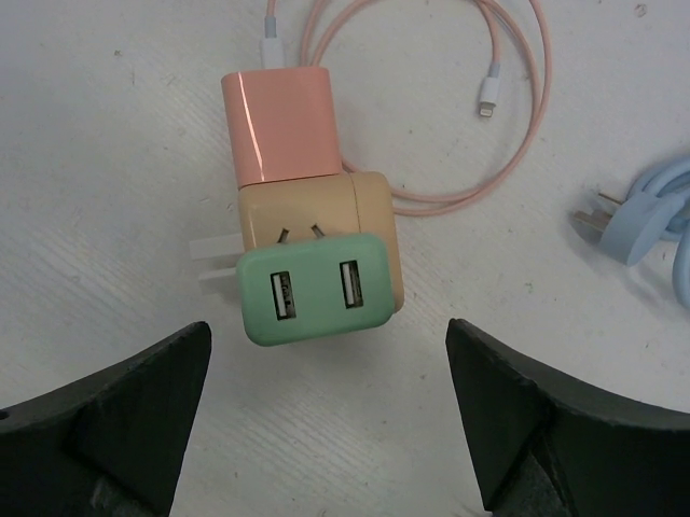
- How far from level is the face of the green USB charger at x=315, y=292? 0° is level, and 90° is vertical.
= 1°
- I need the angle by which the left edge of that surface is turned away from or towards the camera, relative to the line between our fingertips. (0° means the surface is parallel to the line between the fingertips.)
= 8° towards
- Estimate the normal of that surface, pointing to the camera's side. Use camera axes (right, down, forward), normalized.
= [0.13, 0.01, -0.99]
